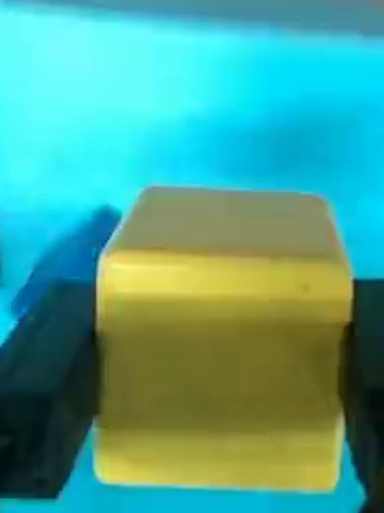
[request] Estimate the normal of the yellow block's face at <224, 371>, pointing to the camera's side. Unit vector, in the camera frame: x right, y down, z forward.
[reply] (-0.12, 0.39, -0.91)
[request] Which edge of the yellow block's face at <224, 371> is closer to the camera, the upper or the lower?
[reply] upper
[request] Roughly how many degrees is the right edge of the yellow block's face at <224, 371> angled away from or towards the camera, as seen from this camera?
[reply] 5 degrees towards
